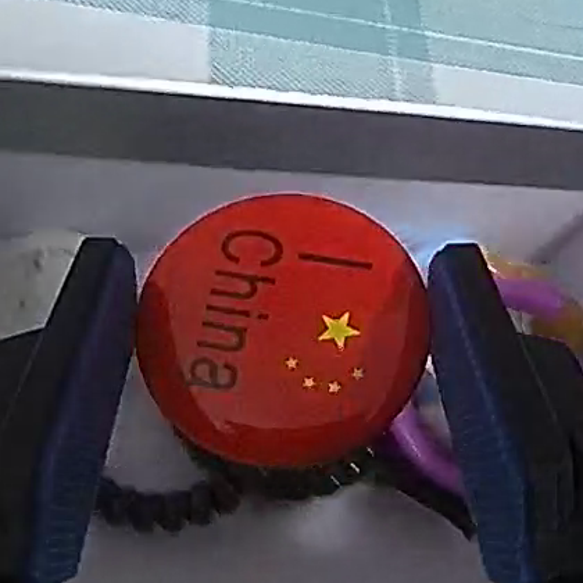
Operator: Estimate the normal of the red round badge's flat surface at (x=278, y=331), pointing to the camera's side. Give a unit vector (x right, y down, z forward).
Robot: (-0.08, -0.45, -0.89)
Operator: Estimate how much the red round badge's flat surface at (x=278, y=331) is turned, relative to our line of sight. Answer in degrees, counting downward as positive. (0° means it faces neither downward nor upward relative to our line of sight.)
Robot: -24
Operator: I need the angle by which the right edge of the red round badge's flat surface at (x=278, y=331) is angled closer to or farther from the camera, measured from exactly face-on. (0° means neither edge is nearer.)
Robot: Closer by 6 degrees
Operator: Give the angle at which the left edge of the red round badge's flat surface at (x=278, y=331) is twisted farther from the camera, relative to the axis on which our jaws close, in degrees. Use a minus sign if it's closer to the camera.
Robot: 6
